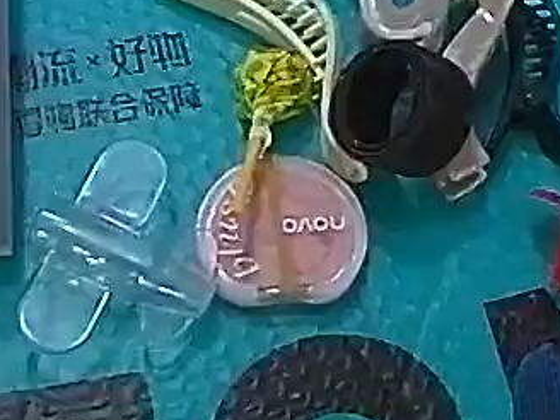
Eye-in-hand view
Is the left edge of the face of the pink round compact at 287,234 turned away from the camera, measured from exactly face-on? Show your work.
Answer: Normal (right, down, forward): (0.15, -0.38, -0.91)
Result: no
